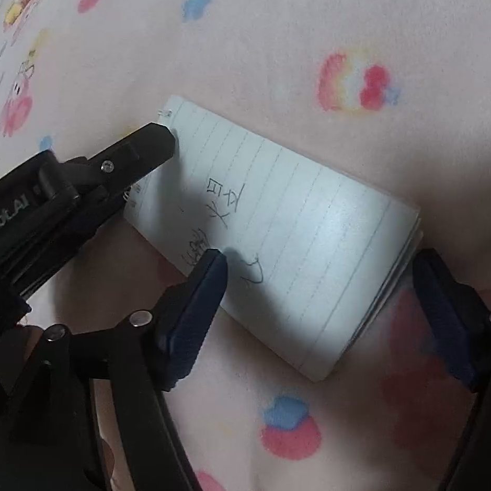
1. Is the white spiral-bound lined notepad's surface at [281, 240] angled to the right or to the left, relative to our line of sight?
To the left.
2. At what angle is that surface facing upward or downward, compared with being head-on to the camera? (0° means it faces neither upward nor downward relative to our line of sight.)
5 degrees downward.
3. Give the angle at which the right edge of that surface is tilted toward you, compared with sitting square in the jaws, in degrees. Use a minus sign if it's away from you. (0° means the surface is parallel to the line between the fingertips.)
20
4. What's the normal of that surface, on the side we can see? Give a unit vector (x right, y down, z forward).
x=-0.54, y=0.09, z=-0.83
